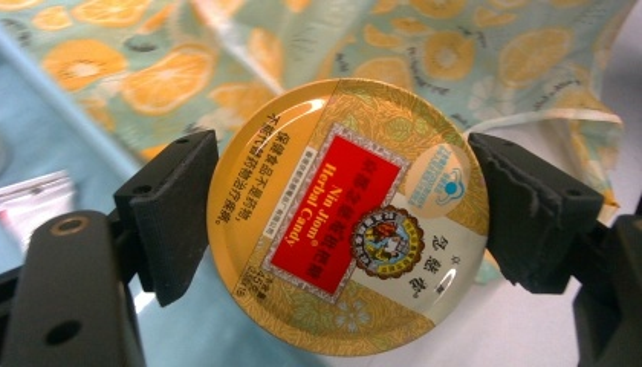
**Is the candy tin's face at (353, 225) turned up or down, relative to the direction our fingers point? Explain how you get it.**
Normal (right, down, forward): (-0.01, 0.08, -1.00)
Fingers: (-0.01, -0.30, 0.95)
Result: Up

